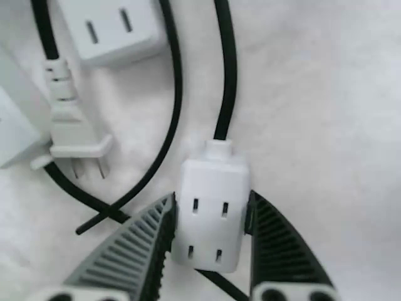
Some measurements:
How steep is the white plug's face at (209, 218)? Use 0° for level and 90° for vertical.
13 degrees
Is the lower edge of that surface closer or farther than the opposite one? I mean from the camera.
farther
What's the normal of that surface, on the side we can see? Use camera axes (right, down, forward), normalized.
[-0.10, 0.13, -0.99]
